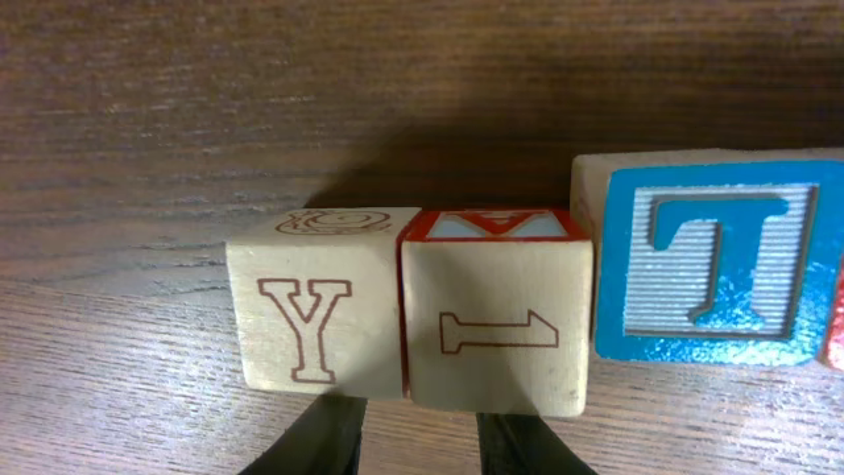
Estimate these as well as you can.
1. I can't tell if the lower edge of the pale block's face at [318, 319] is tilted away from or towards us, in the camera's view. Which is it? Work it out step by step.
Normal (right, down, forward): (-0.15, 0.24, -0.96)
Result: away
